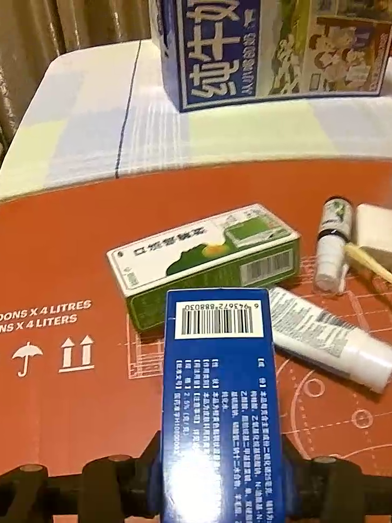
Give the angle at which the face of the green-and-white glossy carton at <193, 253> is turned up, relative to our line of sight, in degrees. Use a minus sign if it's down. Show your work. Normal (right, down, forward): (-0.14, -0.82, -0.56)
Result: 57
